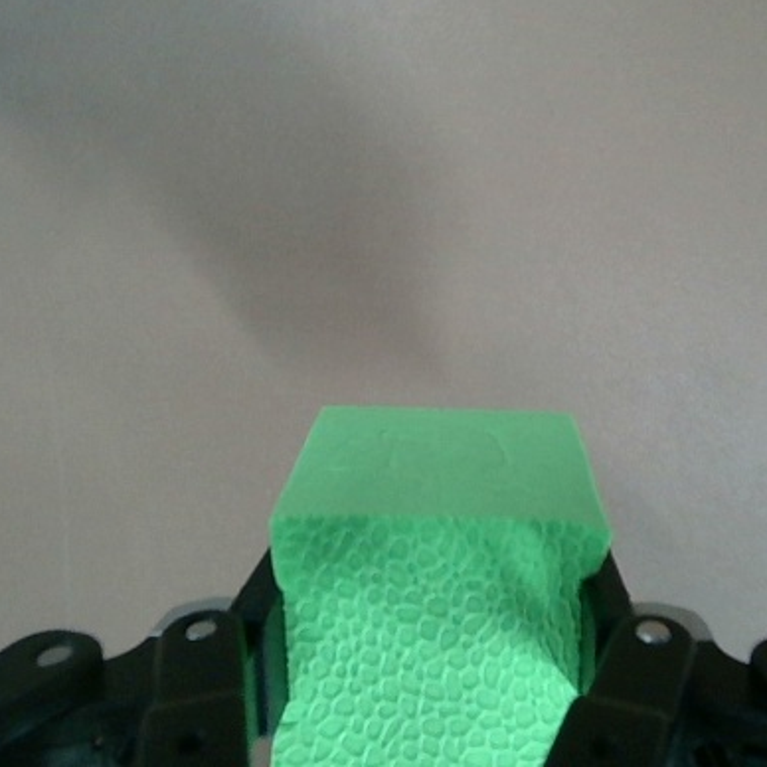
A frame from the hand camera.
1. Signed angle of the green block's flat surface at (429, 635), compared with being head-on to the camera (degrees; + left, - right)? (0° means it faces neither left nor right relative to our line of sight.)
3
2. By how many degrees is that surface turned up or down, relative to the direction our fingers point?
1° down.
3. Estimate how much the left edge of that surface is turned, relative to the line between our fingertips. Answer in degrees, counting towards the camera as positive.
2
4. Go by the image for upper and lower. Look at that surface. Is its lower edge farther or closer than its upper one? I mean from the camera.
Farther.
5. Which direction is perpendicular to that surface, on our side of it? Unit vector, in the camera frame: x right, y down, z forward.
x=-0.11, y=0.21, z=-0.97
